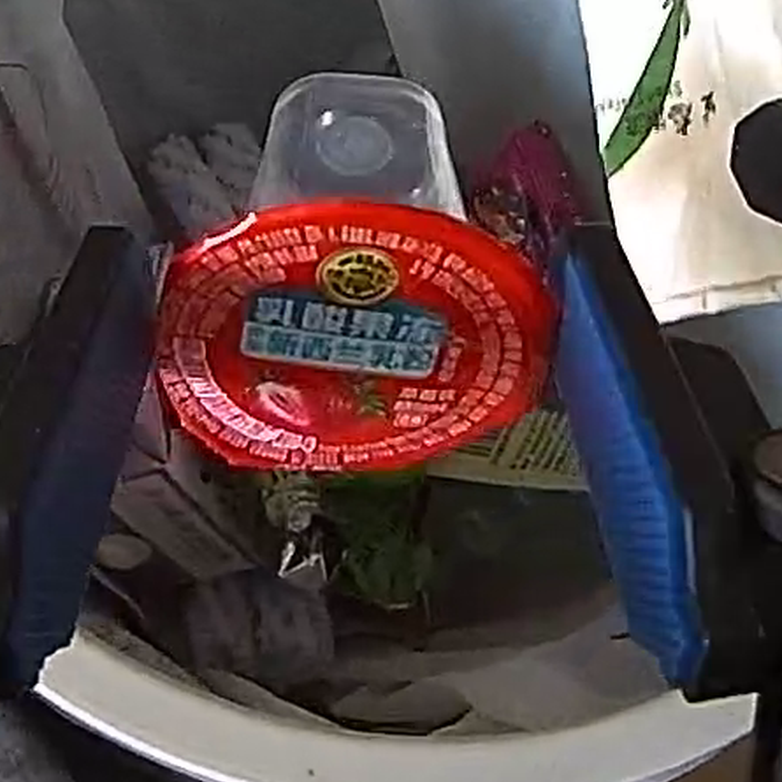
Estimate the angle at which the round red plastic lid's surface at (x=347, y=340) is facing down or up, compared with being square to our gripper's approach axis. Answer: down by 9°
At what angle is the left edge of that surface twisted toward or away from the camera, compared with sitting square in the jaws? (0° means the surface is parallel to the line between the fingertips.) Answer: away by 1°
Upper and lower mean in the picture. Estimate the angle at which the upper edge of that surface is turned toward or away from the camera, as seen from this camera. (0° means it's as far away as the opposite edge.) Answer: toward by 43°
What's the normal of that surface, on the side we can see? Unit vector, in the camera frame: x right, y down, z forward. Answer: [0.01, 0.72, -0.69]
